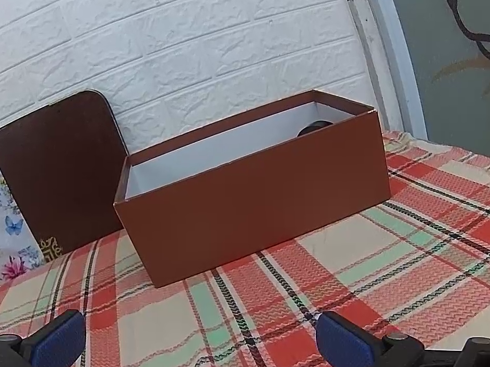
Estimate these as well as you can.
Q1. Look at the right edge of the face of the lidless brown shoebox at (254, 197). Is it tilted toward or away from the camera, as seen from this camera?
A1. away

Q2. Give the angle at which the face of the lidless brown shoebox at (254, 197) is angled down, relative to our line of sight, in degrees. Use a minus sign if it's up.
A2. 24

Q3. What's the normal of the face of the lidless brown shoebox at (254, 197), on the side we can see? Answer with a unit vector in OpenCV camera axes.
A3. (0.22, 0.37, -0.90)

